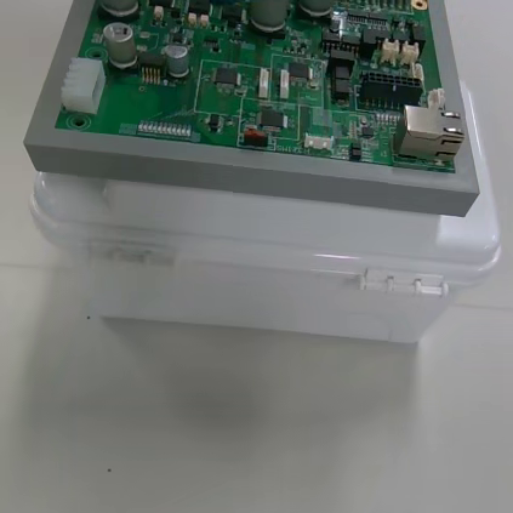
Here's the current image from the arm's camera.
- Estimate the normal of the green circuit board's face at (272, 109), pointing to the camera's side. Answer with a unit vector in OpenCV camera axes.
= [0.06, -0.62, -0.78]
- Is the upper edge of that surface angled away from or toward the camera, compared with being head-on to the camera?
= Away.
